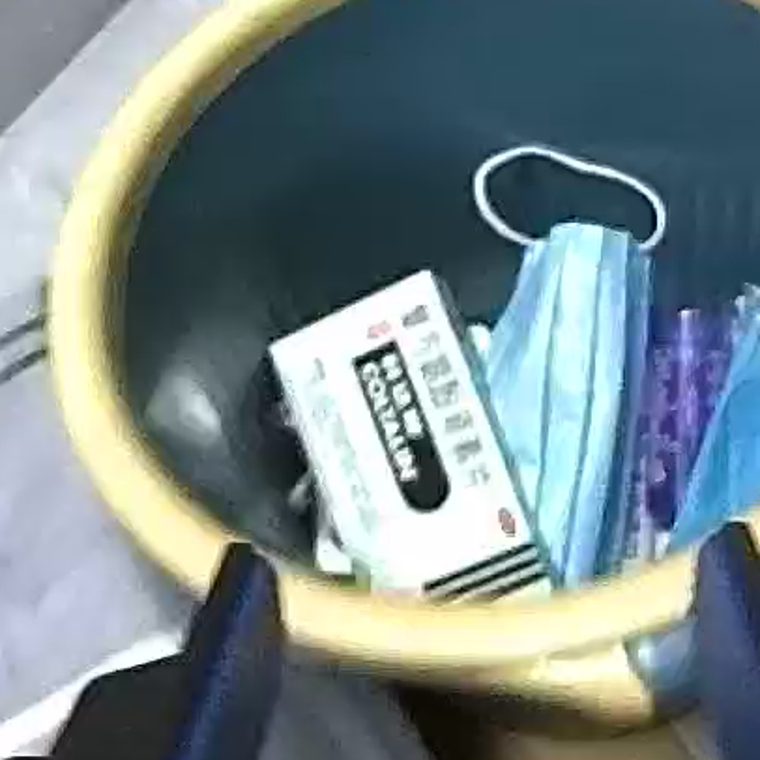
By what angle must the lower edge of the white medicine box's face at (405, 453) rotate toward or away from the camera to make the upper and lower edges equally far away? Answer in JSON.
{"turn": "away", "degrees": 6}

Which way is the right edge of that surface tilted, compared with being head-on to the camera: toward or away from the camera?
Toward.

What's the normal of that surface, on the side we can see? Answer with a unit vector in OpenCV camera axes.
[-0.35, -0.16, -0.92]

